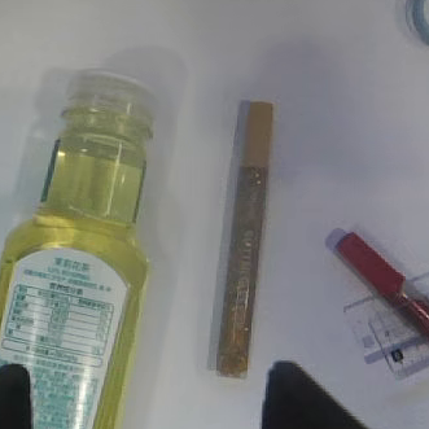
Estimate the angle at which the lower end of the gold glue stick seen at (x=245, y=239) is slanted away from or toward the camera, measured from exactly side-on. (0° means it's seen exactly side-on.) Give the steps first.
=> Ends: lower (x=229, y=376); upper (x=262, y=102)
Axis, upper to lower (right, down, forward): [-0.12, 0.98, -0.13]
Result: Toward by 6 deg.
